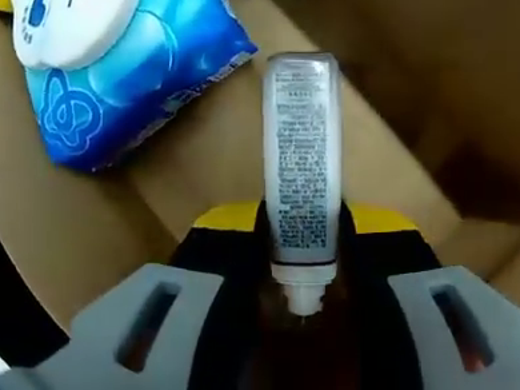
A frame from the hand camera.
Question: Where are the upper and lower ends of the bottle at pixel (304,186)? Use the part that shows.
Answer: (301,53) and (304,315)

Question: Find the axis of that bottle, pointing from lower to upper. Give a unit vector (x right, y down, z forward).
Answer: x=-0.03, y=-0.94, z=-0.35

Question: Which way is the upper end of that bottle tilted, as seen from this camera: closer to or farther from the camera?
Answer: Closer to the camera.

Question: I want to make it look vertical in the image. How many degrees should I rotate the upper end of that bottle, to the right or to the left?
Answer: 0 degrees.

